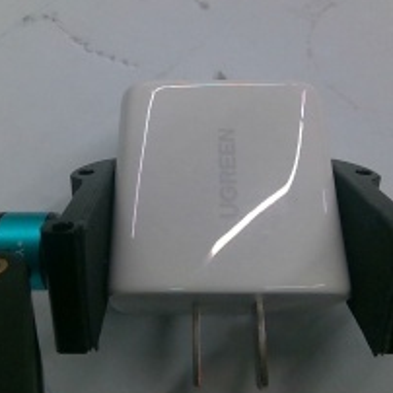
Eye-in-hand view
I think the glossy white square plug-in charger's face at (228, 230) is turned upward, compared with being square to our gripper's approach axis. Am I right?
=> Yes.
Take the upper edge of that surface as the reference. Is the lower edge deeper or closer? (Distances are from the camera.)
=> Closer.
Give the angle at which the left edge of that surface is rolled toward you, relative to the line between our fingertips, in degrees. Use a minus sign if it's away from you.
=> 0
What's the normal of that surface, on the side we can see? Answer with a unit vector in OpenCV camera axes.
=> [0.03, -0.30, -0.95]
